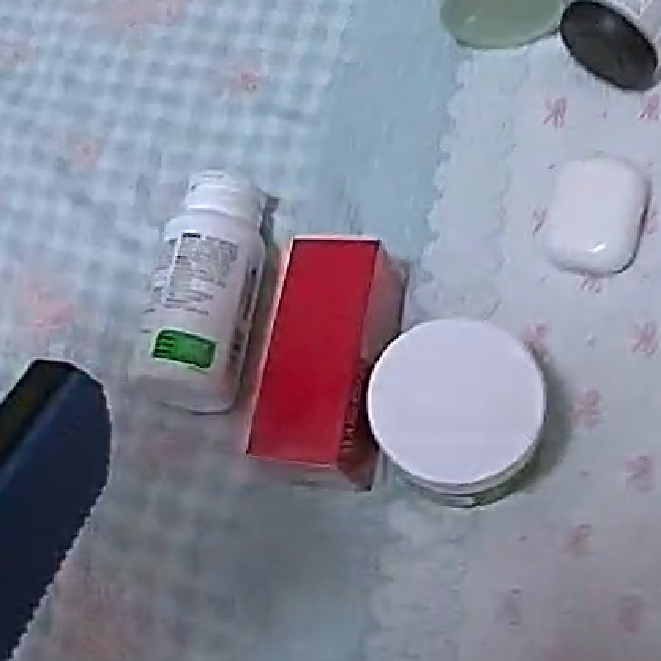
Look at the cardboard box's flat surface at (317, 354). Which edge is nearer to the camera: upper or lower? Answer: lower
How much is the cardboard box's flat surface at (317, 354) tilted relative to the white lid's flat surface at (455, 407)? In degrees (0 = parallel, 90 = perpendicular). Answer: 9 degrees
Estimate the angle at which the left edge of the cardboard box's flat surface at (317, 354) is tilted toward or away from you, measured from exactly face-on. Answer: away by 17 degrees
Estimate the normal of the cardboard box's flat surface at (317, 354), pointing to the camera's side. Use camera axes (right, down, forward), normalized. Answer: [-0.27, -0.37, -0.89]
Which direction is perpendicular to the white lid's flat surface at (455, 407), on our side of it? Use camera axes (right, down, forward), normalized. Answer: [-0.24, -0.24, -0.94]
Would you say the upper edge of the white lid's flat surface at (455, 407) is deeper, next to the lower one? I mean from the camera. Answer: yes
